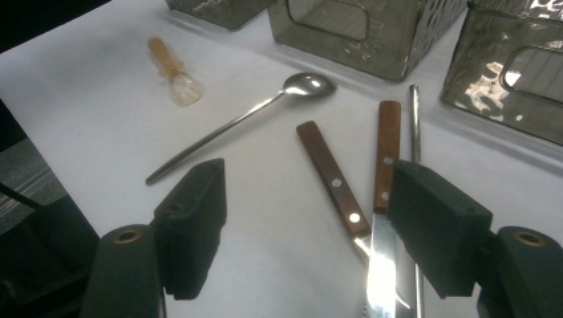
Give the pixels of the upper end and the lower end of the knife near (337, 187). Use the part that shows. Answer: (304, 123) and (373, 257)
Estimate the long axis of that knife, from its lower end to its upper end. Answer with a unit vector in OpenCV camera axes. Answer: [-0.30, -0.74, 0.60]
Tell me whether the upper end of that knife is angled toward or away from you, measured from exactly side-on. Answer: Away from me
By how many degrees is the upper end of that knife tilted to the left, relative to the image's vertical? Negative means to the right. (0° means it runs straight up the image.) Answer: 27
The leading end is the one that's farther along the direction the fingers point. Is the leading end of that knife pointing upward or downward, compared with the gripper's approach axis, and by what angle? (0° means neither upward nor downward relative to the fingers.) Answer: 33 degrees upward
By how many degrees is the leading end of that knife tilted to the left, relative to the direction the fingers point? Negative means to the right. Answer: 20
